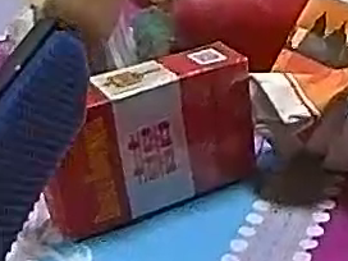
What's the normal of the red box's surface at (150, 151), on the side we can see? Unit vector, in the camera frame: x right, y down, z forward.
(0.50, 0.39, -0.78)
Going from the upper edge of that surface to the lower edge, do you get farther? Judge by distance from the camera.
yep
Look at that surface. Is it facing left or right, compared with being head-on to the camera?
right
